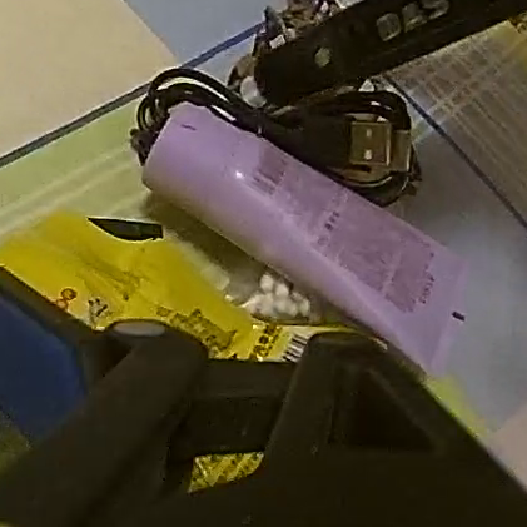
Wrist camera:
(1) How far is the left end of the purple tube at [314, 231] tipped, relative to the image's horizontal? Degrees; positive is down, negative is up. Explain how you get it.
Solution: Ends: left [158, 135]; right [464, 329]
Result: -32
